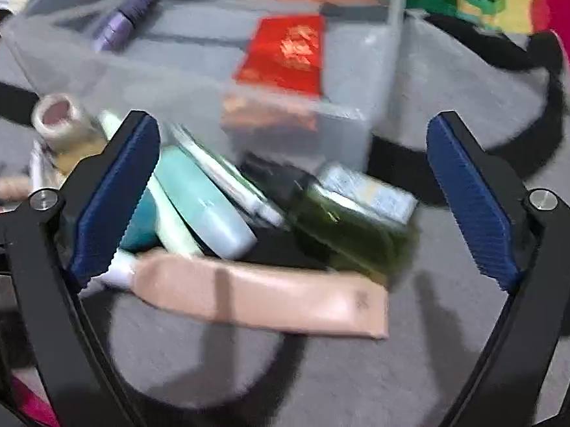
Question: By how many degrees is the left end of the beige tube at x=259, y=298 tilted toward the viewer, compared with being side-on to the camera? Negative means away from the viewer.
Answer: -8

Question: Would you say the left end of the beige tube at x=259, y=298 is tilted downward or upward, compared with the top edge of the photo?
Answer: Up.

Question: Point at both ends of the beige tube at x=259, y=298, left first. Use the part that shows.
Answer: x=133, y=269 and x=389, y=308

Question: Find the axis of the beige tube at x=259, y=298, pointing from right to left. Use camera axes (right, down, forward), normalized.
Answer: x=-0.99, y=-0.12, z=0.10

